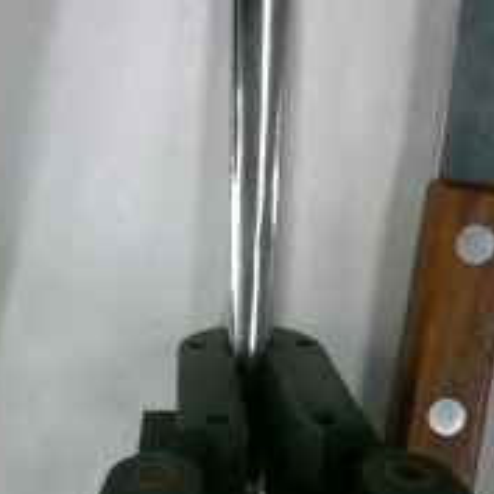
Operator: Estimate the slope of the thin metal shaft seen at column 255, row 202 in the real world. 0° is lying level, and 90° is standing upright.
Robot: 1 deg
